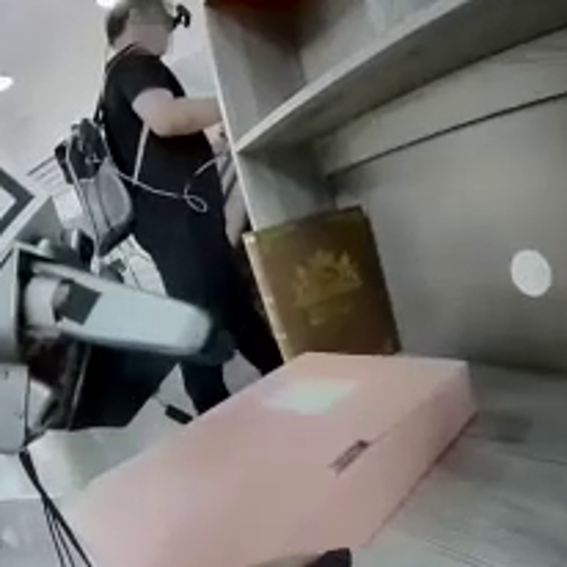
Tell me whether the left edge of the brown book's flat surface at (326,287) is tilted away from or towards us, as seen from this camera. towards us
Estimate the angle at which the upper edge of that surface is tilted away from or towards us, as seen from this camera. 1° towards us
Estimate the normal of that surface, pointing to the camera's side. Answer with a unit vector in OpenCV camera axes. x=0.32, y=0.01, z=-0.95
